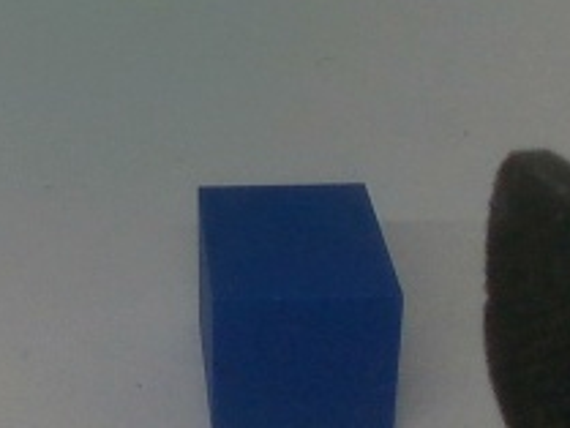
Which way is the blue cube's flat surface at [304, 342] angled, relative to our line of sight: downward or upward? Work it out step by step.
Normal (right, down, forward): (0.11, 0.64, -0.76)
Result: Down
